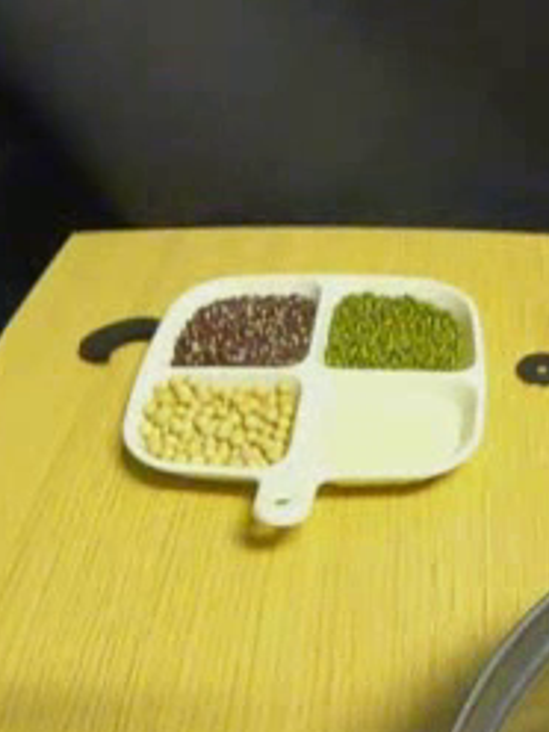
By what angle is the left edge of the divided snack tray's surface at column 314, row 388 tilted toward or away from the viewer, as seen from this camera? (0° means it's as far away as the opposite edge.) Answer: away by 3 degrees
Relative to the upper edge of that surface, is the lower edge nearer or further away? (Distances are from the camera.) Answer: nearer
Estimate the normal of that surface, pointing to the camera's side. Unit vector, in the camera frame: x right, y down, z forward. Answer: x=-0.06, y=-0.80, z=-0.60
